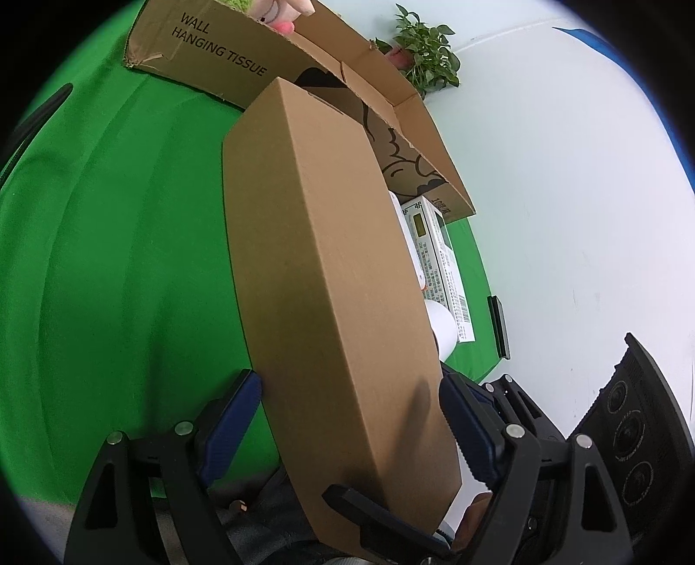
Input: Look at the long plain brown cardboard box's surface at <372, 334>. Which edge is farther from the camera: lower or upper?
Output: Upper
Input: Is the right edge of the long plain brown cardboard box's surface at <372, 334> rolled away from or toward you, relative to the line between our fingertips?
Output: Away
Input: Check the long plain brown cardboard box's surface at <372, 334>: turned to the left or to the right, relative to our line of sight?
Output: Right
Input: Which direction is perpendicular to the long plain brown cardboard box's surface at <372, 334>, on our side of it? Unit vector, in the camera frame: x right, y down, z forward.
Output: x=0.72, y=-0.32, z=-0.62
